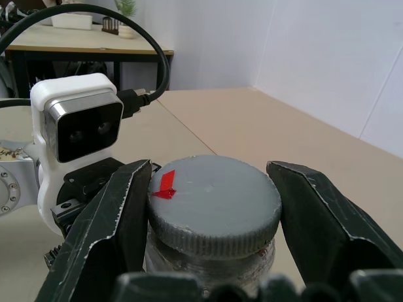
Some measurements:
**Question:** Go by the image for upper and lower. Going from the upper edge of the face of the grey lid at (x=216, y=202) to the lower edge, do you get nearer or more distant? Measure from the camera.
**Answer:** nearer

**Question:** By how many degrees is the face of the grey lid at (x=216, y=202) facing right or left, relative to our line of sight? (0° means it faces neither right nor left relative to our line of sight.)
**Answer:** 6° right

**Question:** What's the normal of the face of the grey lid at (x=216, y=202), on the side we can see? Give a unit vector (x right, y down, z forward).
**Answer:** [0.03, -0.87, -0.50]

